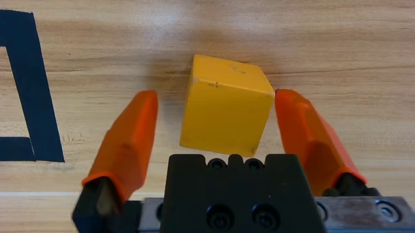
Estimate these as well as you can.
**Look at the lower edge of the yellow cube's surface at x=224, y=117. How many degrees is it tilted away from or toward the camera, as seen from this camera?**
away by 31 degrees

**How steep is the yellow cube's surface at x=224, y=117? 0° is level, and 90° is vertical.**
2 degrees

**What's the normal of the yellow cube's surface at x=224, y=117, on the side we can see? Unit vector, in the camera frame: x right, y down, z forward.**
[0.00, 0.51, -0.86]

